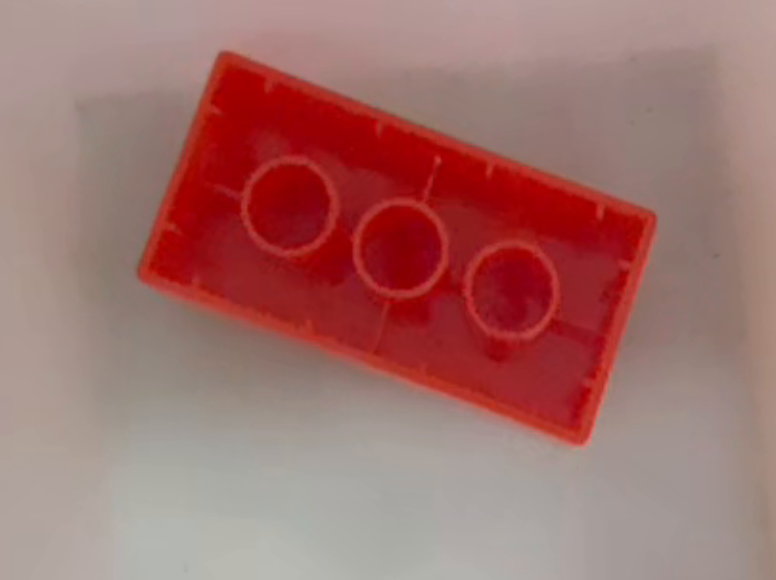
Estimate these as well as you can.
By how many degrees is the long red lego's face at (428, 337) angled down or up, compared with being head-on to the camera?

7° up

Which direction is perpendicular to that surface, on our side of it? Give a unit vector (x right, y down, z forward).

x=-0.05, y=-0.15, z=-0.99

